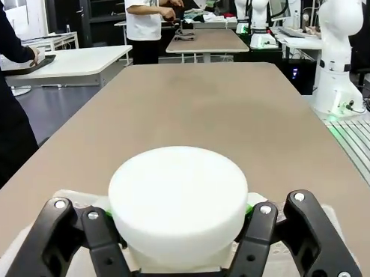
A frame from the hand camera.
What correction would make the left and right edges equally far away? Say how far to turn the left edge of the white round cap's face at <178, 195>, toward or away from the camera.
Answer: Turn it toward the camera by 4 degrees.
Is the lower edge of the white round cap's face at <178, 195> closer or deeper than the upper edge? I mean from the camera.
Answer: Closer.
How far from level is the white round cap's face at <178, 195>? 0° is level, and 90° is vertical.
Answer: 4 degrees.
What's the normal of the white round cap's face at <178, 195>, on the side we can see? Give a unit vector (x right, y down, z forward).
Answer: [-0.04, -0.83, -0.56]
